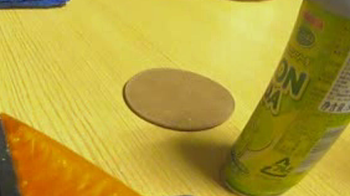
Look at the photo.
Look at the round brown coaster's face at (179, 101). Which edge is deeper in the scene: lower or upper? the upper edge
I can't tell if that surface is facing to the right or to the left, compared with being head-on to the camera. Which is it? to the right
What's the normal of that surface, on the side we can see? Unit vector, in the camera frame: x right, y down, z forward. [0.24, -0.83, -0.50]
